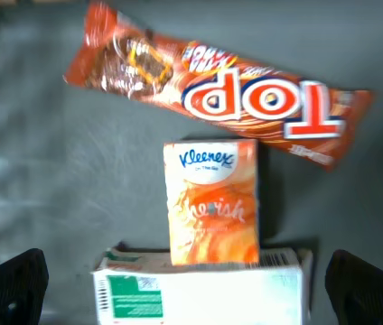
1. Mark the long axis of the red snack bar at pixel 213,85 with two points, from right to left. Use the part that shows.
355,134 and 73,38
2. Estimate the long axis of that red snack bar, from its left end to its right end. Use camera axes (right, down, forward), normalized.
x=0.94, y=0.34, z=-0.04
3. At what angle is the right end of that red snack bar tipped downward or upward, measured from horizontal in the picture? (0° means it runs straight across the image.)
Downward by 19°.
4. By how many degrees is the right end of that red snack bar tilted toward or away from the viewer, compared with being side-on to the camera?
Toward the viewer by 4°.
